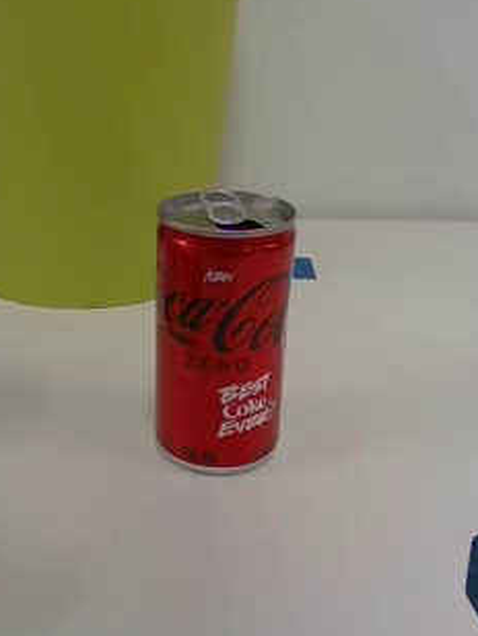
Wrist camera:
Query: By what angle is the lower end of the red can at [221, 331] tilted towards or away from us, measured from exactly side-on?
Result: Away from us by 27°.
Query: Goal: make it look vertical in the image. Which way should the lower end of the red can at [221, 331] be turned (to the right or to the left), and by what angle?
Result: Turn it to the right by 2°.
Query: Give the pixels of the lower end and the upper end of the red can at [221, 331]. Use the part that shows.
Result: [215, 472] and [227, 190]
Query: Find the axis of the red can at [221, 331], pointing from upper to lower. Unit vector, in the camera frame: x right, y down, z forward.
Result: (-0.05, 0.90, 0.43)
